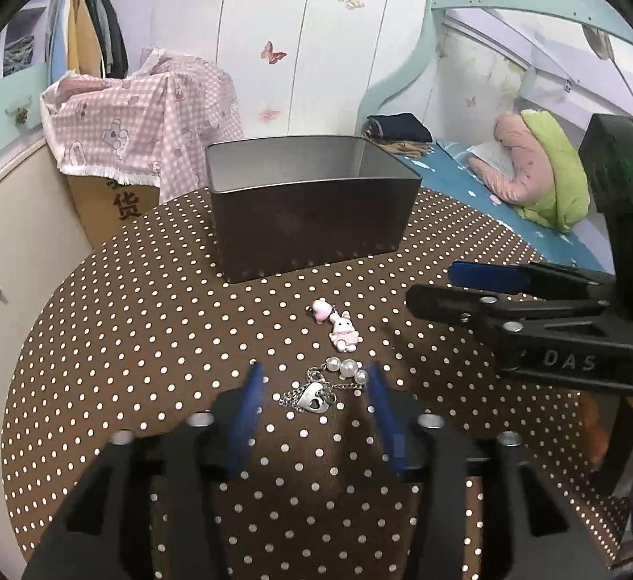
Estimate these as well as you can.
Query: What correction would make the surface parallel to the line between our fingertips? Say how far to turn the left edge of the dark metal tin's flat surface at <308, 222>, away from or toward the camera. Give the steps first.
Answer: Normal (right, down, forward): x=0.37, y=0.72, z=-0.59
Line between the fingertips: x=1.00, y=0.01, z=0.01
Result: Turn it 21° away from the camera
